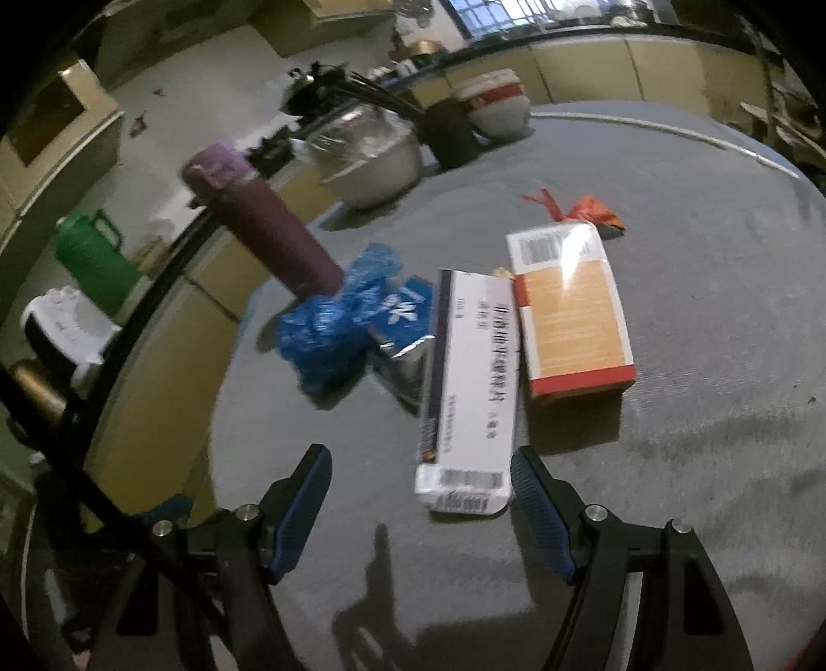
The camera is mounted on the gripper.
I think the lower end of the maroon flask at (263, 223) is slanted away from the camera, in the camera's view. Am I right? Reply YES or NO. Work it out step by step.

Ends: lower (331, 296); upper (198, 150)
Axis, upper to lower (right, down, forward): (0.46, 0.58, 0.67)
Result: YES

